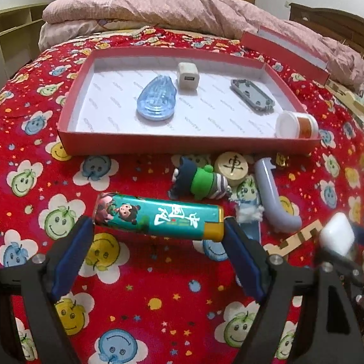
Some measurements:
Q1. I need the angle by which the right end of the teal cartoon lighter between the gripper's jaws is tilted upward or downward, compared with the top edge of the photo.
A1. 8° downward

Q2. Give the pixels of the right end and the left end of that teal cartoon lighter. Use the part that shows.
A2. (224,225) and (94,206)

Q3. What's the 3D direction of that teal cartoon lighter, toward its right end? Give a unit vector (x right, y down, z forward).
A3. (0.99, 0.14, 0.07)

